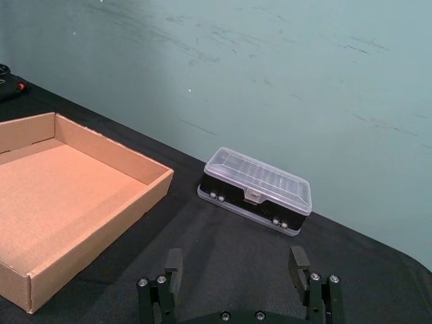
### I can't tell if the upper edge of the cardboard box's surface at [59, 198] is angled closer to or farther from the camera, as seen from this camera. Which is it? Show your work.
Normal (right, down, forward): x=0.31, y=-0.84, z=-0.44
Result: farther from the camera

